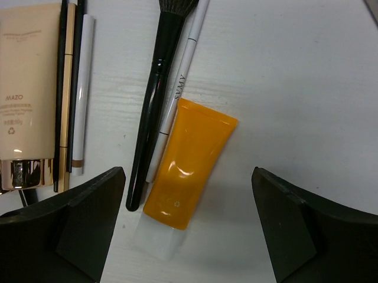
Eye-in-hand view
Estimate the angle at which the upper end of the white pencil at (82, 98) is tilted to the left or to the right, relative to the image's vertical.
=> To the right by 4 degrees.
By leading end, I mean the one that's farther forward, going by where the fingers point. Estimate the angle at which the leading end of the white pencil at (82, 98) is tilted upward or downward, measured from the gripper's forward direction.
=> Upward by 44 degrees.
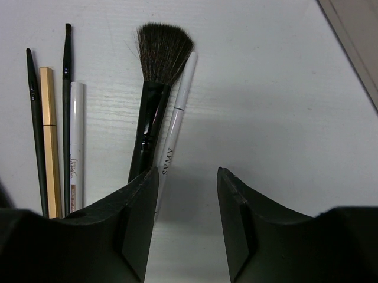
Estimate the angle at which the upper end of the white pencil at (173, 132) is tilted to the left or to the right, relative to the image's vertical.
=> To the right by 14 degrees.
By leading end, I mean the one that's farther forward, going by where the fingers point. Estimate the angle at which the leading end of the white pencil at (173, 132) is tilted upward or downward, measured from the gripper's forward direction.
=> Upward by 44 degrees.
